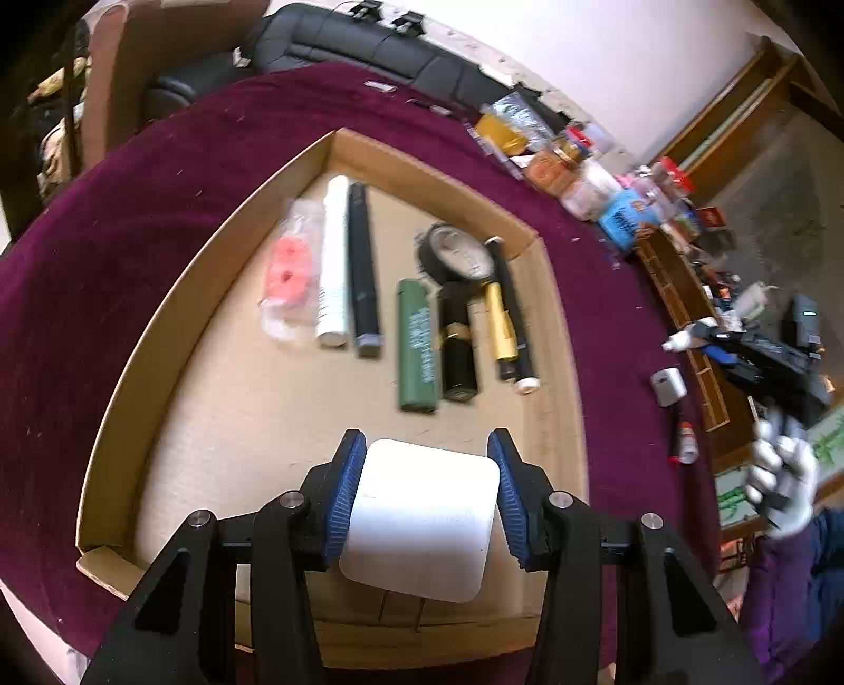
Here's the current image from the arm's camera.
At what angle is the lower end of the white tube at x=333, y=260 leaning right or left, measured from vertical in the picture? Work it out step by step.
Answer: Ends: lower x=332, y=346; upper x=339, y=175
Result: 3 deg left
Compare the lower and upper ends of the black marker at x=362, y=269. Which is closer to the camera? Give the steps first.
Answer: Ends: upper x=356, y=182; lower x=370, y=357
Axis, lower to upper (right, down, forward): (-0.17, -0.87, 0.46)
Result: Lower
